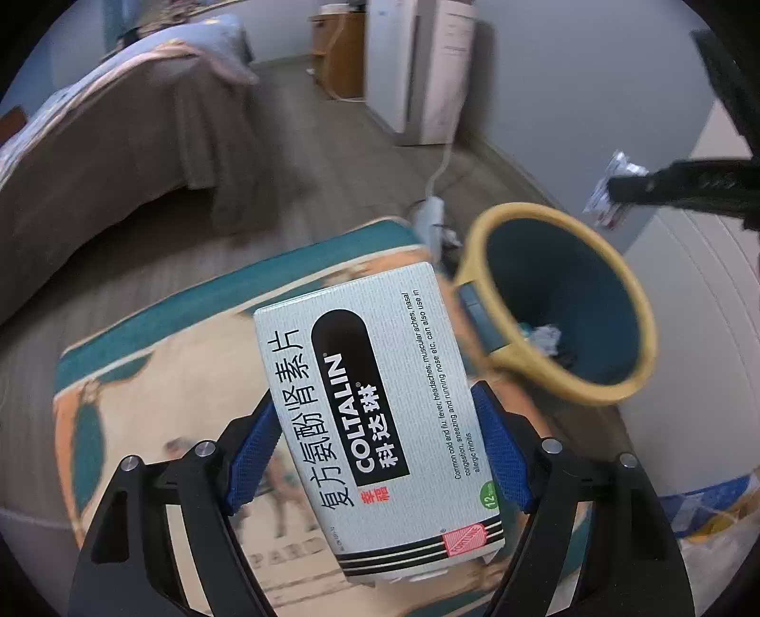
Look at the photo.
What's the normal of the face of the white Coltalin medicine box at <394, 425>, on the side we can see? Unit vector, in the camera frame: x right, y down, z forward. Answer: x=0.08, y=-0.19, z=-0.98
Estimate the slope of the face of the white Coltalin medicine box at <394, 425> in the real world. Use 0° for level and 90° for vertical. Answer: 21 degrees
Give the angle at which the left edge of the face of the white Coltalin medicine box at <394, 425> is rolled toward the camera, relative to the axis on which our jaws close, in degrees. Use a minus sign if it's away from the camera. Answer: 4
